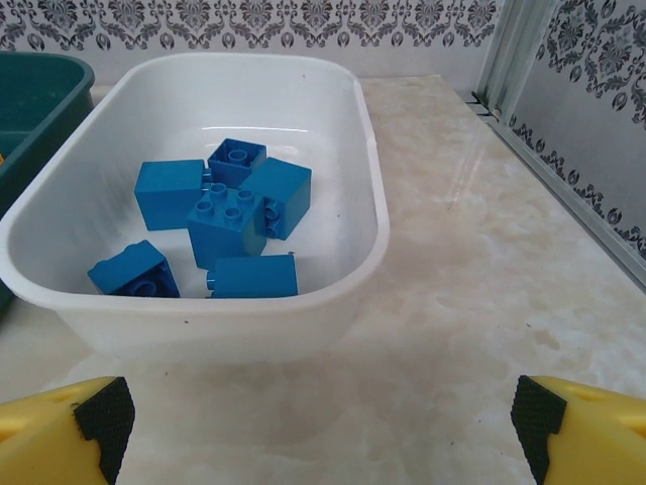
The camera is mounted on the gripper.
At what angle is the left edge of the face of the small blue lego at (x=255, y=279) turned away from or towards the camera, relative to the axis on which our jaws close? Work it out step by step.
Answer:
Normal (right, down, forward): x=0.06, y=-0.72, z=-0.69
Line between the fingertips: x=1.00, y=0.00, z=0.00
Result: 3 deg towards
